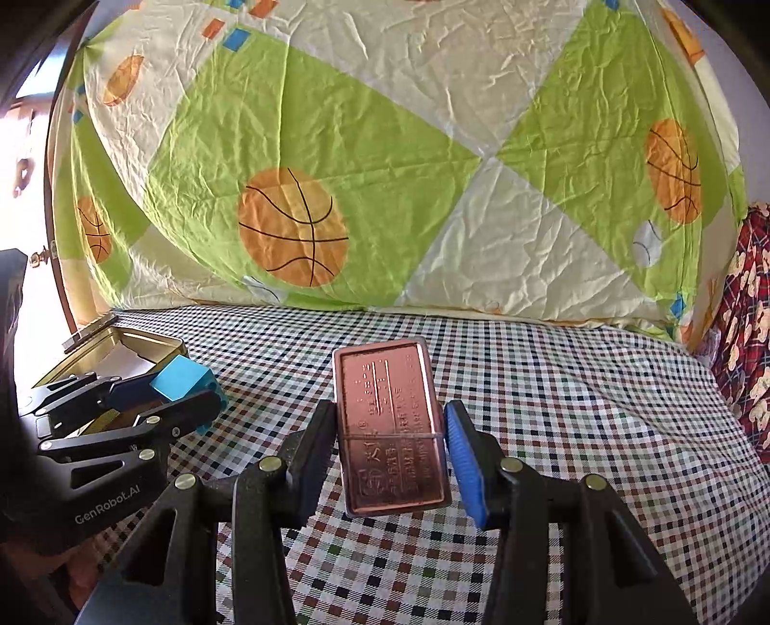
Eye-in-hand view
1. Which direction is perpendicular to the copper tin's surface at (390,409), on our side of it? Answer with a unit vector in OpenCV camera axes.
x=-0.08, y=-0.59, z=-0.81
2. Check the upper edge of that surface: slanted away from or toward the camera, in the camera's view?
away from the camera
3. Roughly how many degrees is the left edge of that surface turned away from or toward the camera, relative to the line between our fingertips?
4 degrees away from the camera
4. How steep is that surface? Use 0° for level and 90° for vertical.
29 degrees
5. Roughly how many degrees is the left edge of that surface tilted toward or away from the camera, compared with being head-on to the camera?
4 degrees away from the camera
